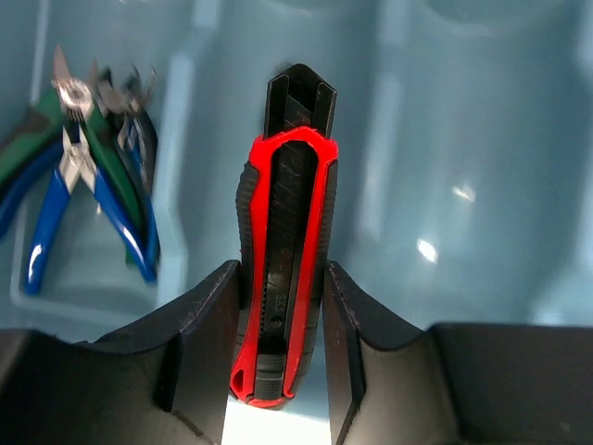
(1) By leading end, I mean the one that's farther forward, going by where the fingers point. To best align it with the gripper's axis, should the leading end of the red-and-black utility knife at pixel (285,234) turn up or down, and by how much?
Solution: turn it down by 57 deg
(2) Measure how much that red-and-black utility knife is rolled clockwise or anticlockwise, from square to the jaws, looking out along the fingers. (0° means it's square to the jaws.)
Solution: clockwise by 5 deg
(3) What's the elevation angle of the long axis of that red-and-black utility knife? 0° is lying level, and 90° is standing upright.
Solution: 18 deg
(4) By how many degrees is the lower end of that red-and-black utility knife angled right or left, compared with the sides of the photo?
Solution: left by 4 deg
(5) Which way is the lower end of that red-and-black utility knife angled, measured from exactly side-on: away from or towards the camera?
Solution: away from the camera
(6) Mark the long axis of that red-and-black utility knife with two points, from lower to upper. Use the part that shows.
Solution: (273,408) and (297,63)
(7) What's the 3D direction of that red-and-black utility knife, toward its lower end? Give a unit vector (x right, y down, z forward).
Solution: x=-0.08, y=0.96, z=0.28
